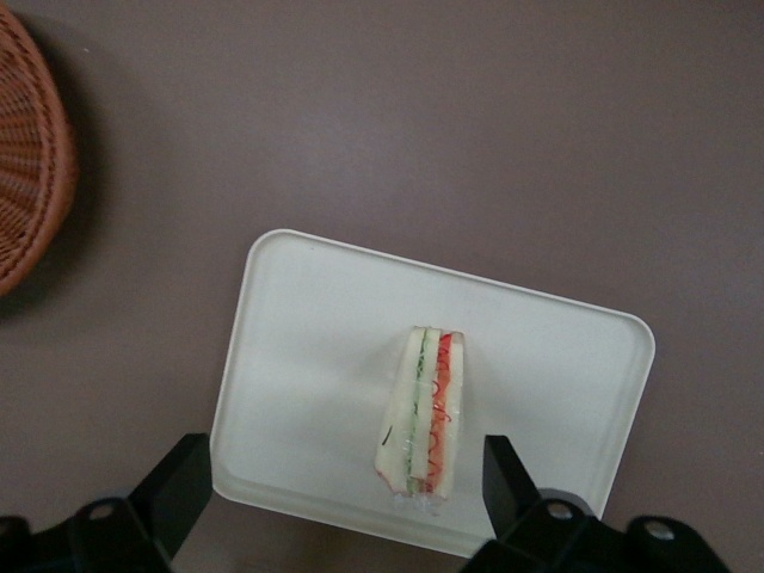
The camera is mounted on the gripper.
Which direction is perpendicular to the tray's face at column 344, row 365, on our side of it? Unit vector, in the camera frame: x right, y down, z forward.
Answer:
(-0.03, 0.10, -0.99)
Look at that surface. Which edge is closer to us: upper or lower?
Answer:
Upper.
